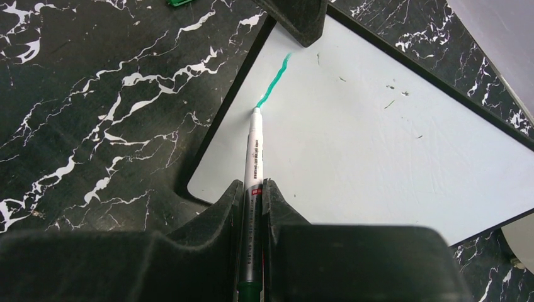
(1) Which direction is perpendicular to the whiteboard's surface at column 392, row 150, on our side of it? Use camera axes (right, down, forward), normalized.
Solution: [-0.06, 0.67, -0.74]
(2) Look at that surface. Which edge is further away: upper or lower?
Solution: lower
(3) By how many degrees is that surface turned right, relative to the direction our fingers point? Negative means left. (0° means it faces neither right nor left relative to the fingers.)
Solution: -4
